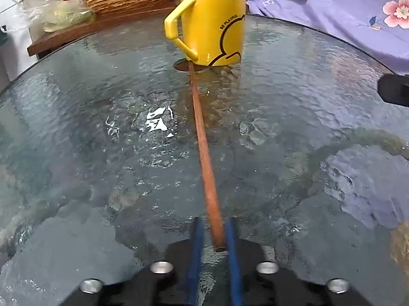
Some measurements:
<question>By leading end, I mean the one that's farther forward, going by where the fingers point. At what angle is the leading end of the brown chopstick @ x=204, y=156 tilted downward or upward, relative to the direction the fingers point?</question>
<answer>32° up.</answer>
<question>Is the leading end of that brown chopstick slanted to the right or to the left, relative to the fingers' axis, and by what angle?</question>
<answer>10° left.</answer>
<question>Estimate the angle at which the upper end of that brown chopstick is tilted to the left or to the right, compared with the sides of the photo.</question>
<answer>9° left.</answer>
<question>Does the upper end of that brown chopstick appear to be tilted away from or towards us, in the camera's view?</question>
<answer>Away.</answer>
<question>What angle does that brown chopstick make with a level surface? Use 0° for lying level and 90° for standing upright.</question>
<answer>1°.</answer>
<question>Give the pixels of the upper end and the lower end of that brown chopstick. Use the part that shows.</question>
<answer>x=189, y=61 and x=220, y=251</answer>
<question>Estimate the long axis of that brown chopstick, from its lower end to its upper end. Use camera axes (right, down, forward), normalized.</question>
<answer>(-0.11, -0.70, 0.71)</answer>
